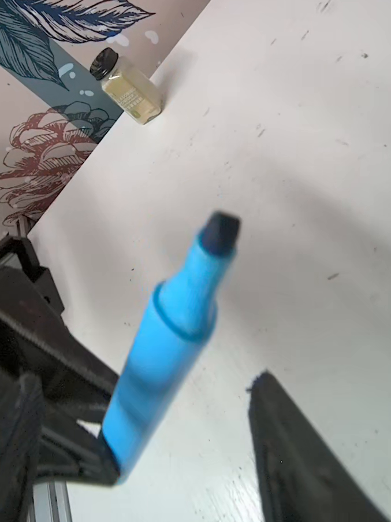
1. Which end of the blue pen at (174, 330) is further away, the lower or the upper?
lower
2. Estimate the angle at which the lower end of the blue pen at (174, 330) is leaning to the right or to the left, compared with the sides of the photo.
26 deg left
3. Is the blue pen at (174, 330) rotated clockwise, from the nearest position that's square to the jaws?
yes
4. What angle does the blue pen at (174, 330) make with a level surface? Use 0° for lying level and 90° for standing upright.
32 deg
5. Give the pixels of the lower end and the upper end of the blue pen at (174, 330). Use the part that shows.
(106, 467) and (231, 215)
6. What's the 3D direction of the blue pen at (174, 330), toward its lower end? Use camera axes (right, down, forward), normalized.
[-0.33, 0.65, 0.69]
